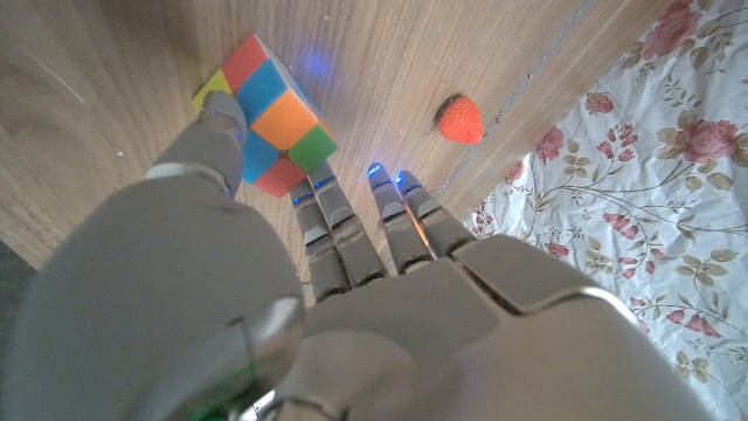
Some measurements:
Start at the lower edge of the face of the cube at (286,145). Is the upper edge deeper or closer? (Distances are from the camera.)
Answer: Closer.
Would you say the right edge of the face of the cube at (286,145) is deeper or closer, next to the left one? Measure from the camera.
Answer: Deeper.
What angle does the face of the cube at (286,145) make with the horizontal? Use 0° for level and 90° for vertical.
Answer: 7 deg.
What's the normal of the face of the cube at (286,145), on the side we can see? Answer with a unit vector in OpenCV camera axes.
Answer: x=0.45, y=0.74, z=-0.50
